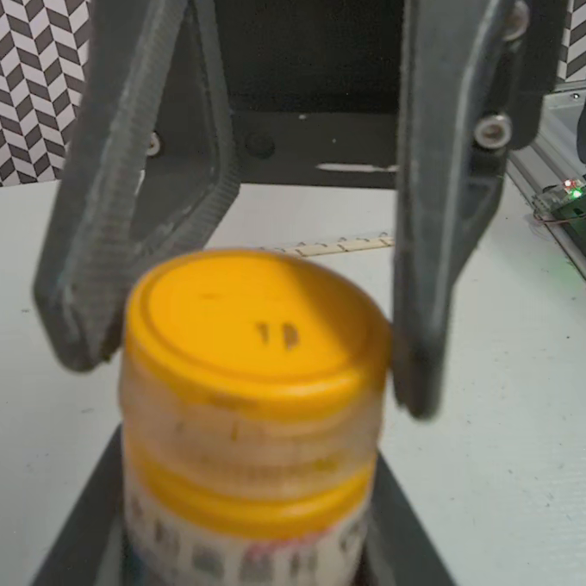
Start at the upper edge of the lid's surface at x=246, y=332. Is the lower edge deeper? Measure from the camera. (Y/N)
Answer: N
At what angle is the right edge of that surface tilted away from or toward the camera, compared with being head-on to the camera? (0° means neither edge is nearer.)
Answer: Away by 6°.
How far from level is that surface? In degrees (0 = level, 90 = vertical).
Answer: 12°.
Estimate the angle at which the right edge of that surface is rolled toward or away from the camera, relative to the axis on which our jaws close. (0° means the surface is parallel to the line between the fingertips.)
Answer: Away by 2°.
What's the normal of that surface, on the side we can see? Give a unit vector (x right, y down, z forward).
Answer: [0.10, -0.81, -0.58]
